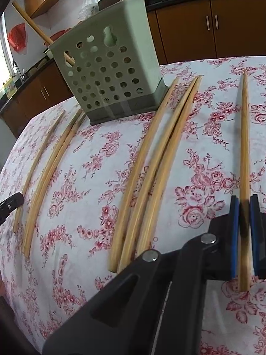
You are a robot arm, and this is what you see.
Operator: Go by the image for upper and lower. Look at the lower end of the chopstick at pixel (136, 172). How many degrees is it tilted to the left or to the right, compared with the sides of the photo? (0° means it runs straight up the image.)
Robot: To the left by 19°.
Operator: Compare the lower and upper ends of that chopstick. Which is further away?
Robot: The upper end.
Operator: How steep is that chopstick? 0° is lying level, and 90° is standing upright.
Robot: 0°.
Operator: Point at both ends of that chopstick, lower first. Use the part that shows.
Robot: (112, 271) and (178, 77)
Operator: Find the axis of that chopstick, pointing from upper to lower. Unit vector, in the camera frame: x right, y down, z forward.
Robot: [-0.31, 0.83, -0.46]
